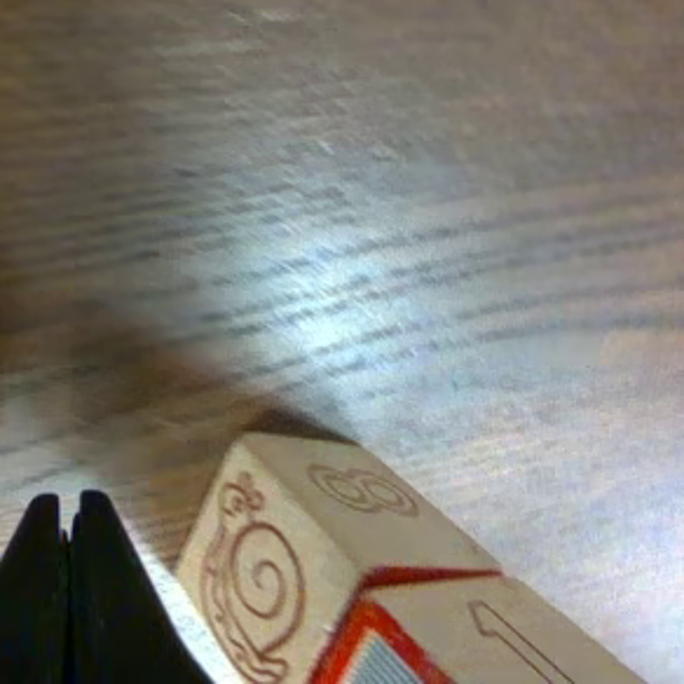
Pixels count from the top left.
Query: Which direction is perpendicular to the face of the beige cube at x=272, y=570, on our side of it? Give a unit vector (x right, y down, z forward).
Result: (-0.73, -0.13, -0.67)
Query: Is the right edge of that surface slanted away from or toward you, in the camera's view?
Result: toward
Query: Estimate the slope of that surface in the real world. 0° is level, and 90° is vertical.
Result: 87 deg
